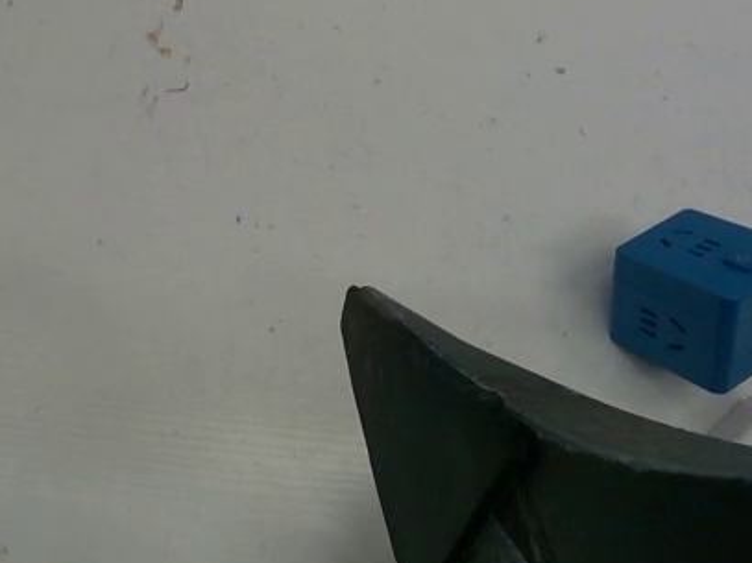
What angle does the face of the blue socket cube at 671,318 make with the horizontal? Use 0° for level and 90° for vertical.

89 degrees

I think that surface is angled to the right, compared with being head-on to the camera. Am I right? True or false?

False

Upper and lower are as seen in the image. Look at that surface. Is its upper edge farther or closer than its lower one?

Closer

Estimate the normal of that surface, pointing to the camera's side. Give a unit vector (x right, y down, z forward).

[-0.78, 0.41, -0.48]

